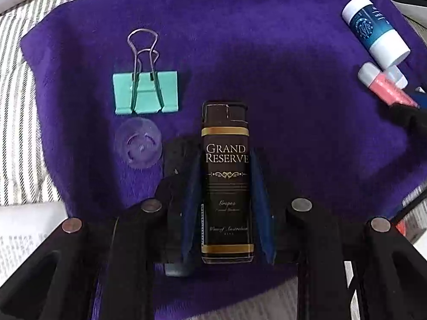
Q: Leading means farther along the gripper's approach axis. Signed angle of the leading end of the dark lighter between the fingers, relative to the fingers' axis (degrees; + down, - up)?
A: -46
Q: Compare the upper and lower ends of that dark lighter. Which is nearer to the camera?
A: the lower end
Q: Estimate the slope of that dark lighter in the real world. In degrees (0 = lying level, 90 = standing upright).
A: 1 degree
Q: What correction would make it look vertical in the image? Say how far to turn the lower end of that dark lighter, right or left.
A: turn it left by 2 degrees
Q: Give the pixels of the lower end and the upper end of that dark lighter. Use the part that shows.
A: (230, 264) and (224, 100)
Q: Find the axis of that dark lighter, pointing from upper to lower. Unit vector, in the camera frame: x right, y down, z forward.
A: (0.02, 0.97, -0.24)
